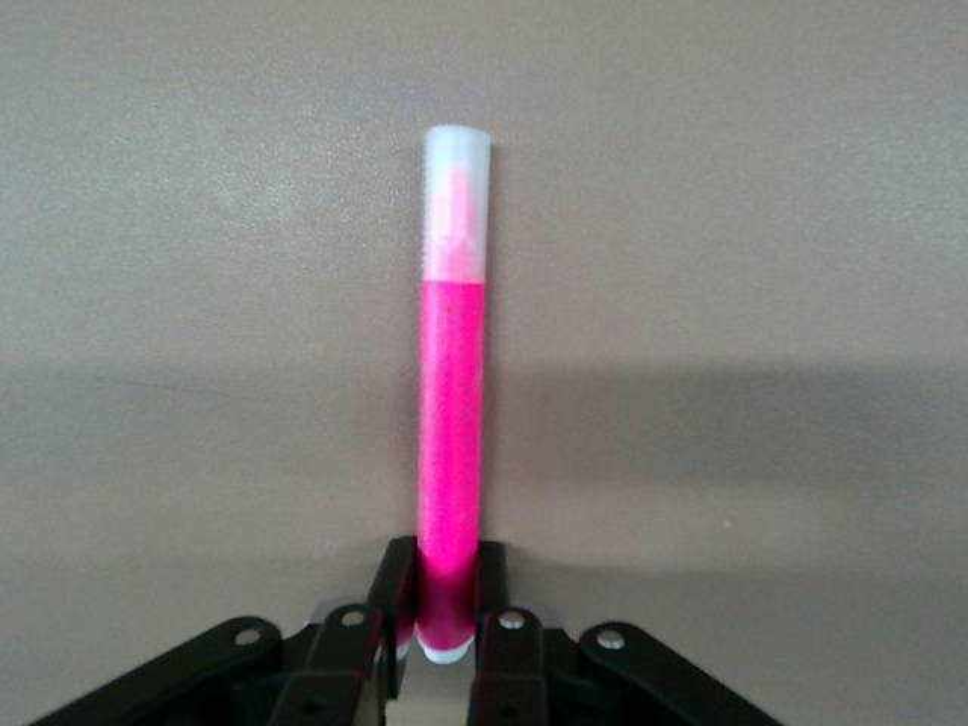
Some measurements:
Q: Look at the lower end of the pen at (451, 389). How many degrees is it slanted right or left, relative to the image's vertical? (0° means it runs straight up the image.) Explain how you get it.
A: Ends: lower (449, 663); upper (455, 126)
Result: Left by 1°
